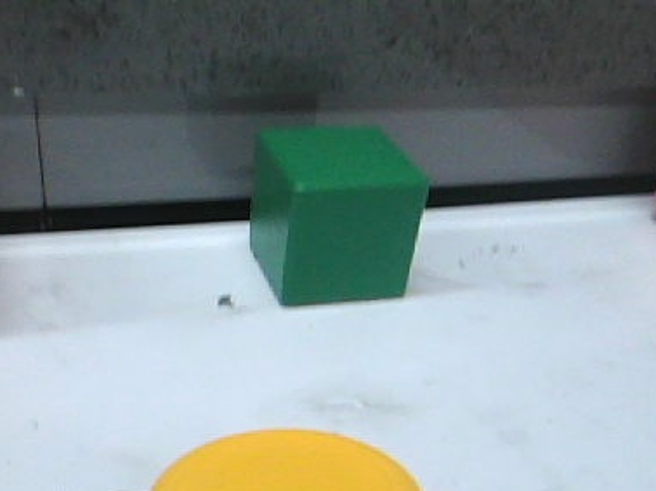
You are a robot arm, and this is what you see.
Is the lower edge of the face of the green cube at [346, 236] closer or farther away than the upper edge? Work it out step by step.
Normal (right, down, forward): x=0.28, y=0.48, z=-0.83
Result: farther away
